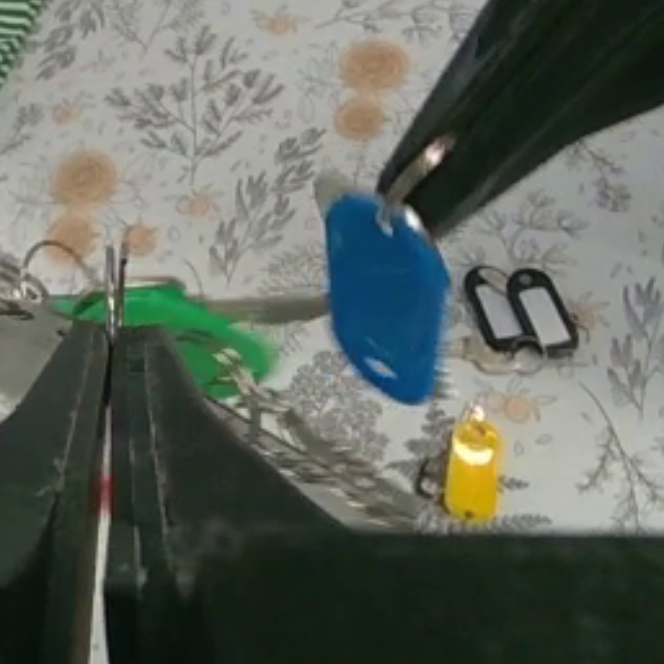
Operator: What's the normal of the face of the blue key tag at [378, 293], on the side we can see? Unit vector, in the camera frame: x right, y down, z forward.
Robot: (-0.47, 0.61, -0.64)
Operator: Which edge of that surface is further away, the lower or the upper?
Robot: Lower
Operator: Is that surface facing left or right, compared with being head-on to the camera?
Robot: Left
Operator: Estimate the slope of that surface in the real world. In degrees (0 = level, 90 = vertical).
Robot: 73°
